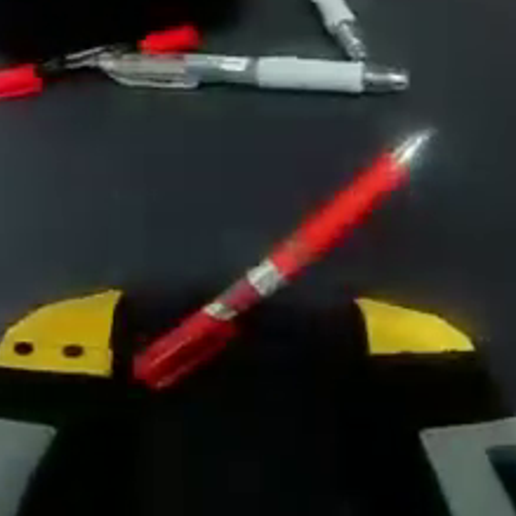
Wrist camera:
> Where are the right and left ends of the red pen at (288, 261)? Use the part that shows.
(427, 128) and (138, 379)
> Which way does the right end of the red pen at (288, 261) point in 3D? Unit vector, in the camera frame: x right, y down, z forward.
(0.73, -0.65, -0.23)
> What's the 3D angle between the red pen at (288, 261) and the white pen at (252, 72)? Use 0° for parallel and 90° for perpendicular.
51 deg
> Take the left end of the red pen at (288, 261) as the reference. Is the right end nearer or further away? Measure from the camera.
nearer
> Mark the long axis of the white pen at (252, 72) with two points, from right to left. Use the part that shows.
(409, 78) and (95, 67)
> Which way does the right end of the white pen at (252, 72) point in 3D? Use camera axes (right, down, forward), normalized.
(0.91, 0.19, -0.37)
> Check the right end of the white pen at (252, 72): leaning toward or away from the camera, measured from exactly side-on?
toward the camera
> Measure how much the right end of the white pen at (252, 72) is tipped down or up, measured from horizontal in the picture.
2 deg down
